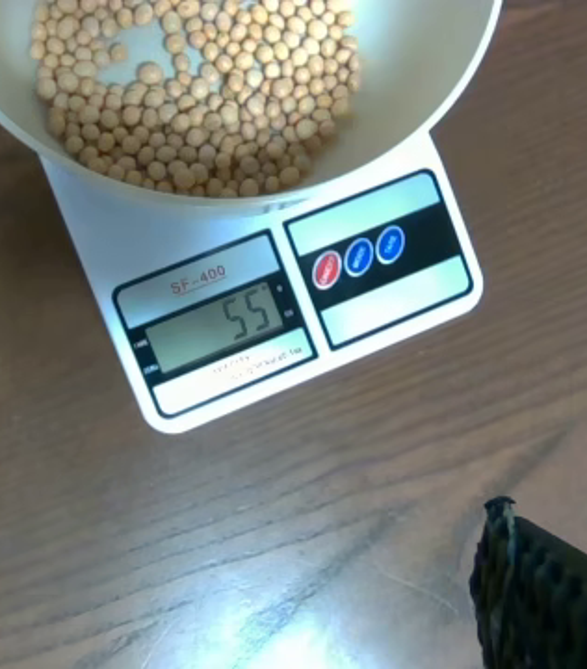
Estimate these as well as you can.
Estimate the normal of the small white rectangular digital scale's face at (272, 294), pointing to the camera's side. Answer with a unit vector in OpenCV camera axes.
x=0.24, y=0.00, z=-0.97
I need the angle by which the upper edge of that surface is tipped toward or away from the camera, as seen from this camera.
4° away from the camera.
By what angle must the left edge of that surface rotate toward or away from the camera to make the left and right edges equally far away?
Turn it 12° away from the camera.
